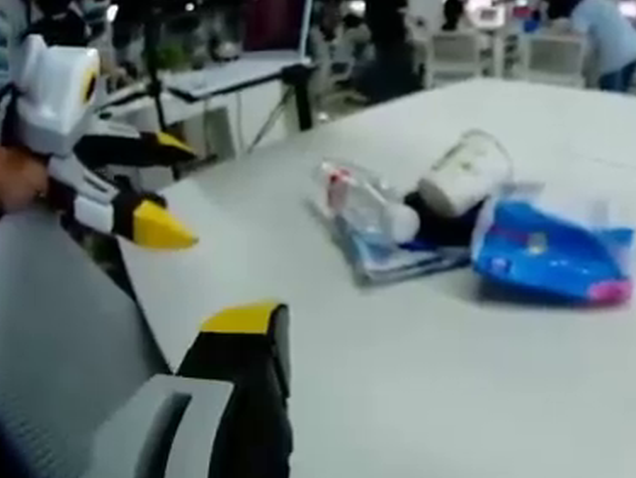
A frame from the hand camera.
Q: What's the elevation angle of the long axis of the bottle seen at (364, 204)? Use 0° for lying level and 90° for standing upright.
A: 11 deg
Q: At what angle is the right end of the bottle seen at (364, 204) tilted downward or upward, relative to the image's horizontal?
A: Downward by 38 deg
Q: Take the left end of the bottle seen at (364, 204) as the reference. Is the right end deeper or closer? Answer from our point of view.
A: Closer
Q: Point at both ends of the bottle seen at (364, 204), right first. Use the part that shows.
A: (412, 240) and (318, 167)
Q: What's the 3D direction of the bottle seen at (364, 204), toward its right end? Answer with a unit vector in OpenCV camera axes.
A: (0.53, 0.53, -0.67)
